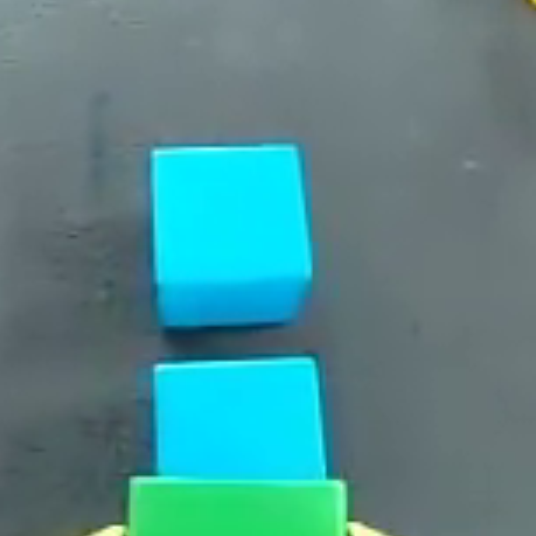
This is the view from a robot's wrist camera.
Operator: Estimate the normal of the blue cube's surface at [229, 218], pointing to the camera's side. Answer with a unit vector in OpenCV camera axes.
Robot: [0.10, -0.33, -0.94]
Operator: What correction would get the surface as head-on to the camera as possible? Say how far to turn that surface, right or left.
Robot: turn it 3 degrees left
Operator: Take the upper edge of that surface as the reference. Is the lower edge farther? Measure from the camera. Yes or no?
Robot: no
